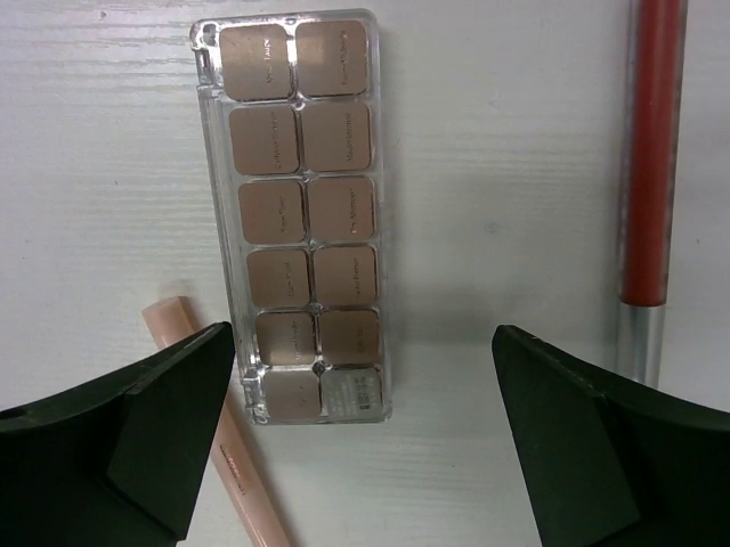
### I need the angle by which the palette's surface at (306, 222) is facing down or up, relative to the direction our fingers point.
Up by 31 deg.

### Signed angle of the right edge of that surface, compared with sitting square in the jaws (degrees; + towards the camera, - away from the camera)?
3

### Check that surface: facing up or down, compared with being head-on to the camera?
Down.

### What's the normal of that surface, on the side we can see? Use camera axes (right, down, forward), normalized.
x=-0.06, y=0.31, z=-0.95

